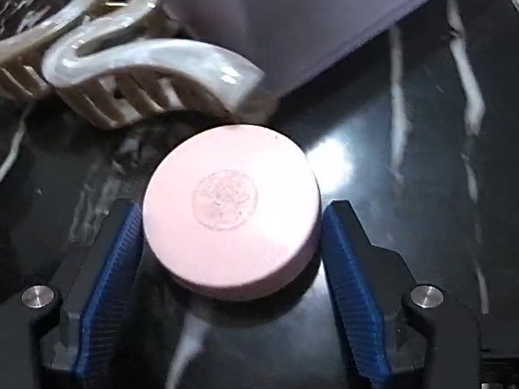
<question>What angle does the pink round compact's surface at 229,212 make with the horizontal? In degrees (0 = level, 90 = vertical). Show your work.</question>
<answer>Normal (right, down, forward): [-0.12, -0.38, -0.92]
Up: [-0.13, -0.44, -0.89]
Result: 4 degrees.</answer>
